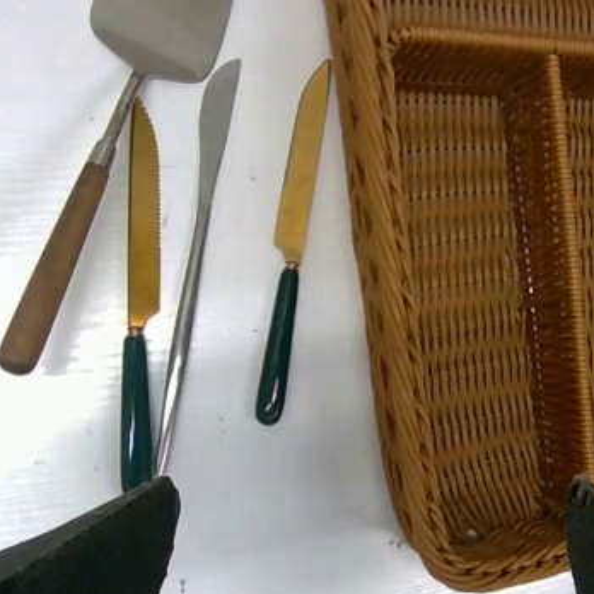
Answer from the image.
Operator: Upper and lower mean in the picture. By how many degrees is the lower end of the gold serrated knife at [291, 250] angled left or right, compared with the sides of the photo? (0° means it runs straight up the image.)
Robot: Left by 7°.
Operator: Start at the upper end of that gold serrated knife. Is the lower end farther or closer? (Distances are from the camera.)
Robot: Closer.
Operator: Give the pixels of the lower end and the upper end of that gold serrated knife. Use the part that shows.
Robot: [269, 424] and [316, 57]
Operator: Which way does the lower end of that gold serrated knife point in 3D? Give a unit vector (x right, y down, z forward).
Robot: (-0.13, 0.97, -0.19)
